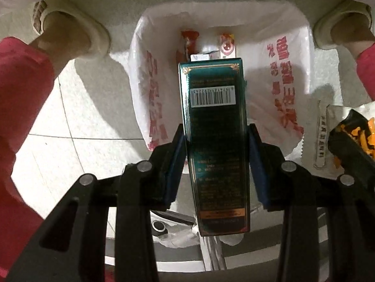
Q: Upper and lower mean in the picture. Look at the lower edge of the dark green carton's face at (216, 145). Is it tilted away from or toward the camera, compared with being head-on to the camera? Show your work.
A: Normal (right, down, forward): [-0.12, 0.25, -0.96]
Result: Away
